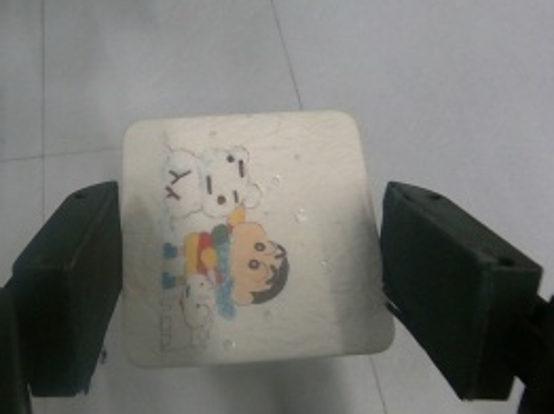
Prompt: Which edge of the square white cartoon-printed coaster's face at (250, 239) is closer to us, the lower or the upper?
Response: The lower edge

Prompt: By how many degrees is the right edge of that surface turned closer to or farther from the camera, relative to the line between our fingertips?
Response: Closer to the camera by 1 deg

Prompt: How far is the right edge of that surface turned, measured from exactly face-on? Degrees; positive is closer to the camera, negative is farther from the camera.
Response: -5

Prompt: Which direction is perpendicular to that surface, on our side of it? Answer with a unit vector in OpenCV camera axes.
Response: [0.13, -0.29, -0.95]

